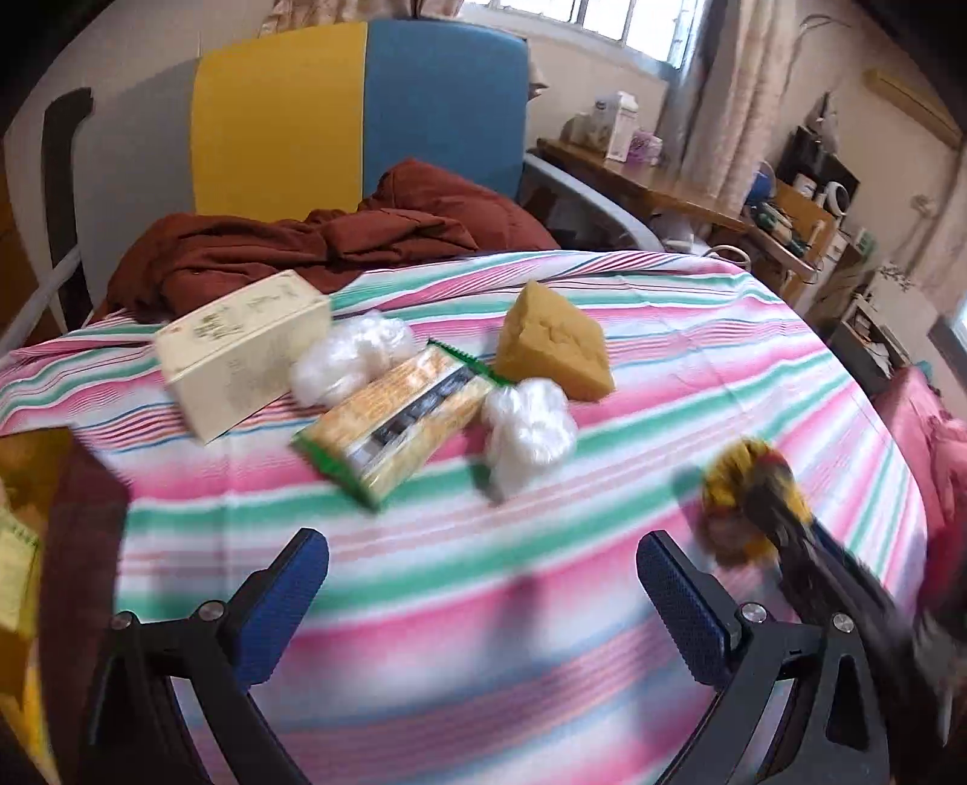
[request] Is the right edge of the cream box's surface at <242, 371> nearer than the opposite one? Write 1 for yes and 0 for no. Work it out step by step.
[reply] Normal (right, down, forward): (0.74, 0.55, -0.39)
Result: 0
